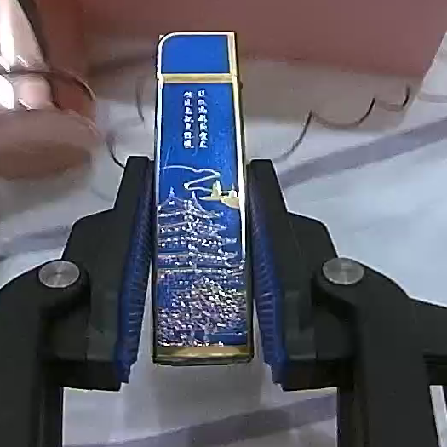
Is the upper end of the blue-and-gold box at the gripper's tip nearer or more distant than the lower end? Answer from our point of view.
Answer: more distant
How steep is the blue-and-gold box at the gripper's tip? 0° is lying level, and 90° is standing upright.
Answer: 4 deg
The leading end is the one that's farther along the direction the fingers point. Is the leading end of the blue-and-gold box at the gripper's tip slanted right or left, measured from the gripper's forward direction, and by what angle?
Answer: 0 deg
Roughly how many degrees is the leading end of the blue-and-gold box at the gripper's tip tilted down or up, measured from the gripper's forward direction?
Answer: 37 deg up
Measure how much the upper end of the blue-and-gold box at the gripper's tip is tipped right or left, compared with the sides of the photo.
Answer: 0 deg
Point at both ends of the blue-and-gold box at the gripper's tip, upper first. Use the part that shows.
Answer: [200, 32] and [203, 364]
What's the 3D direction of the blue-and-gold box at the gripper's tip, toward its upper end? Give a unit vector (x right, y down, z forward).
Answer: [-0.03, -0.94, 0.33]
